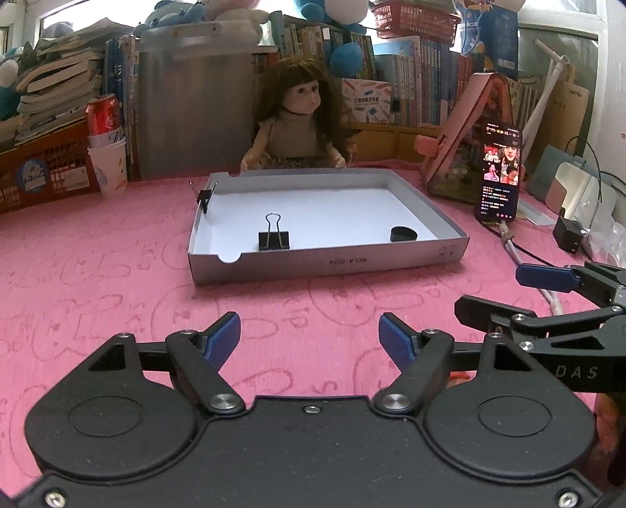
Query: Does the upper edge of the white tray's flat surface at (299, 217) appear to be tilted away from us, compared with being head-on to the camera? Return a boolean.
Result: True
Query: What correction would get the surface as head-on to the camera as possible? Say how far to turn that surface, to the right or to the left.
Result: Turn it to the left by 6°.
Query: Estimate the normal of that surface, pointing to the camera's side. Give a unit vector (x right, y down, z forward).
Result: [0.07, -0.82, -0.57]
